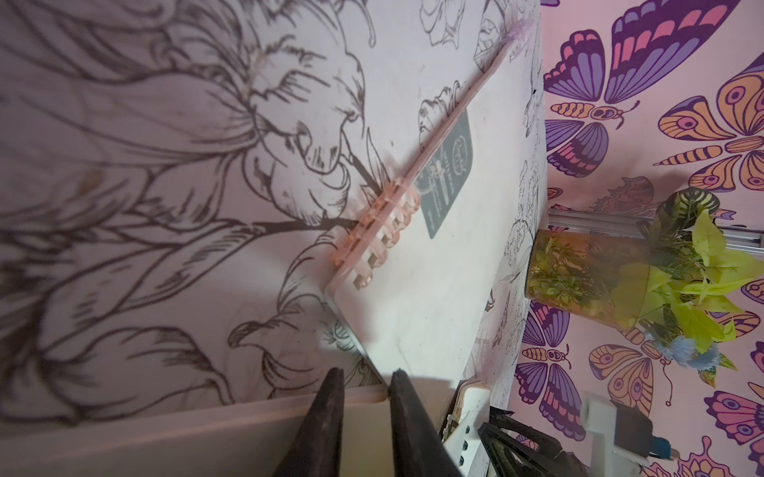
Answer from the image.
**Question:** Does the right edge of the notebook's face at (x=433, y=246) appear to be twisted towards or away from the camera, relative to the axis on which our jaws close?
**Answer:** Away

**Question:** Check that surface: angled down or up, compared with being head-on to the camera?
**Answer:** Down

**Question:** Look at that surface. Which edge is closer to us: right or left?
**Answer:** Left

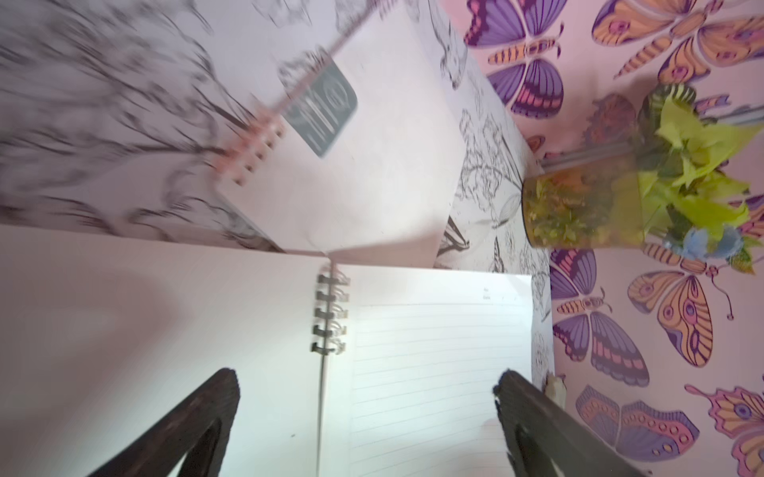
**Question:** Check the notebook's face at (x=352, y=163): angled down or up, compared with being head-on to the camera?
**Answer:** Up

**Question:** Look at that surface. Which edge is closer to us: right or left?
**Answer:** Left

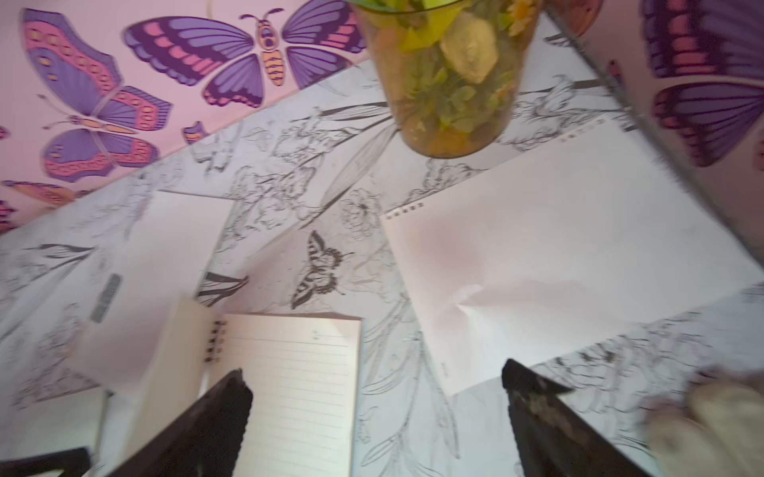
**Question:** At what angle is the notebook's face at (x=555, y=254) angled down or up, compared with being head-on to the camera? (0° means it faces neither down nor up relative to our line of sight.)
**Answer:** 18 deg up

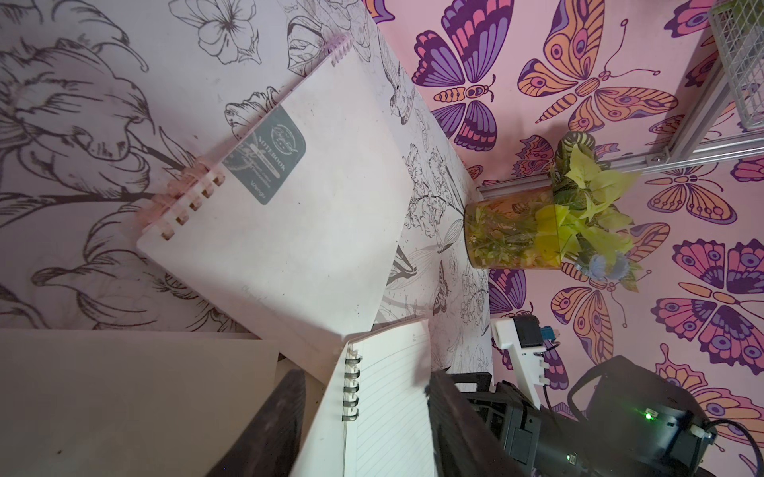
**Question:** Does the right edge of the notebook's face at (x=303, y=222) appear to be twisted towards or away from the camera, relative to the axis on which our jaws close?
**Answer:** Away

